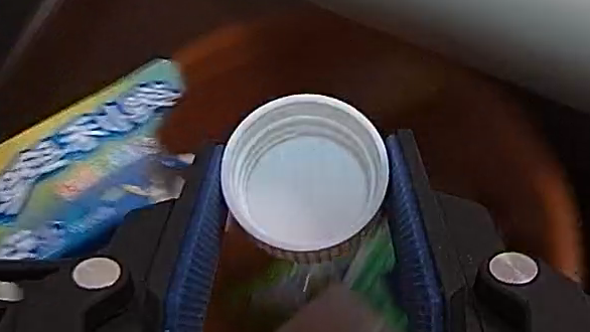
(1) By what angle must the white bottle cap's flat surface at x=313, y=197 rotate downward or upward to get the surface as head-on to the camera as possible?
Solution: turn it 8 degrees downward
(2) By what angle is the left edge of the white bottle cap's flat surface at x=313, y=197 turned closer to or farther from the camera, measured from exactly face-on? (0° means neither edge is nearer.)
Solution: 9 degrees farther from the camera
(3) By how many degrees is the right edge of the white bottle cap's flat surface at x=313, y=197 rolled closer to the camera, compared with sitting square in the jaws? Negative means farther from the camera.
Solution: 10
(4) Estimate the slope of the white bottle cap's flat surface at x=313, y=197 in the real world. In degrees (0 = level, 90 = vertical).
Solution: 11 degrees
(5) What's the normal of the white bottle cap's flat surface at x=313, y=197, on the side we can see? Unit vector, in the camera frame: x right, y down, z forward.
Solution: [-0.18, -0.19, -0.97]
